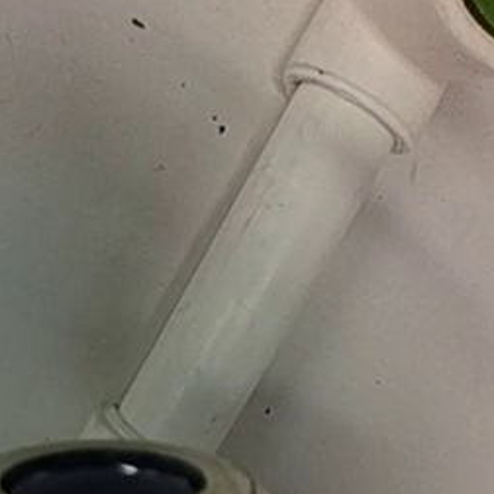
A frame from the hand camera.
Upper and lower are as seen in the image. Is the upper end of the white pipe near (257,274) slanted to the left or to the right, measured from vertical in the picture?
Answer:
to the right
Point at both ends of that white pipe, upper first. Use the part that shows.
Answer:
(353,103) and (157,443)
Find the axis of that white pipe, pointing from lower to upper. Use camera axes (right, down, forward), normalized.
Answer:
x=0.50, y=-0.87, z=0.01
